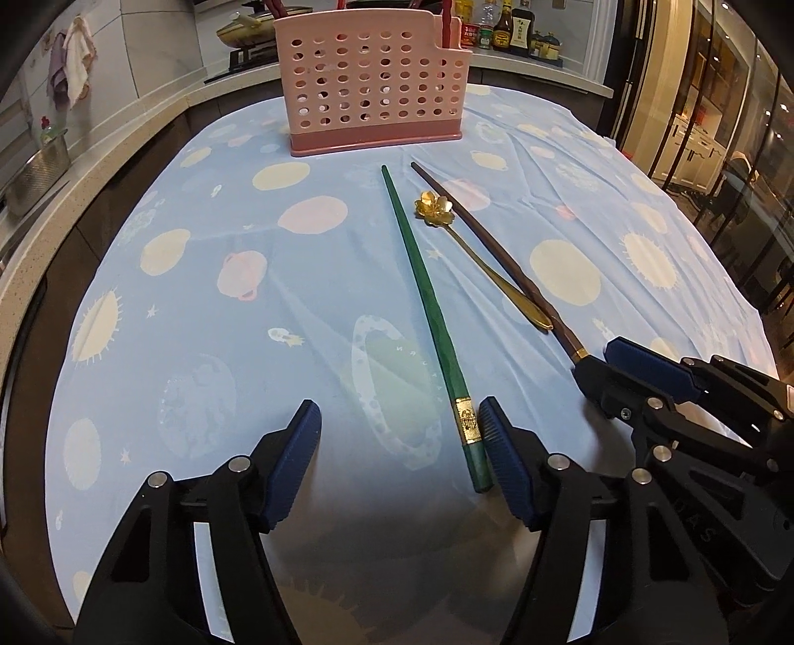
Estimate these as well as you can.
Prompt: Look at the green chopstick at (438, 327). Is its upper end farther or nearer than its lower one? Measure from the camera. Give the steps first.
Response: Ends: upper (382, 165); lower (486, 492)
Axis, lower to upper (right, down, forward): x=-0.19, y=-0.81, z=0.55
Result: Farther.

